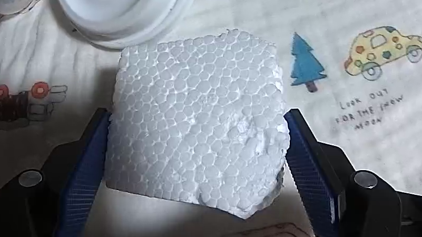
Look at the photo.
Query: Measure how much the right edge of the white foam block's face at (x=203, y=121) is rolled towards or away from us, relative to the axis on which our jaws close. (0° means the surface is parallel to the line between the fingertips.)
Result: 12 deg towards
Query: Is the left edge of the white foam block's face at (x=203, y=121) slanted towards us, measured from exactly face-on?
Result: no
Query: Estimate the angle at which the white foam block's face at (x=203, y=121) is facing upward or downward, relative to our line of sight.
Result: 15 deg up
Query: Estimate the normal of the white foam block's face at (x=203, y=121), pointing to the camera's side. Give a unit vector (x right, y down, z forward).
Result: [-0.16, -0.26, -0.95]
